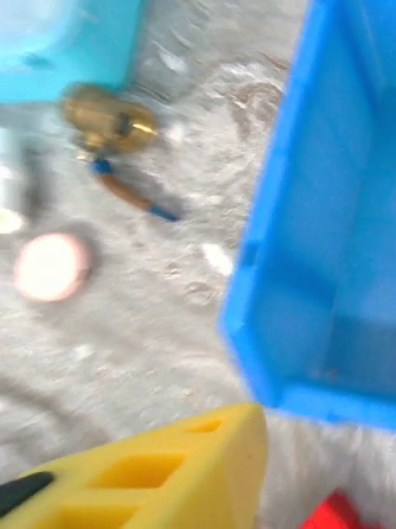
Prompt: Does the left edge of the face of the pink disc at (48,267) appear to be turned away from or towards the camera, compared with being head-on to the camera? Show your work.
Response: Normal (right, down, forward): [-0.49, -0.15, -0.86]
Result: away from the camera

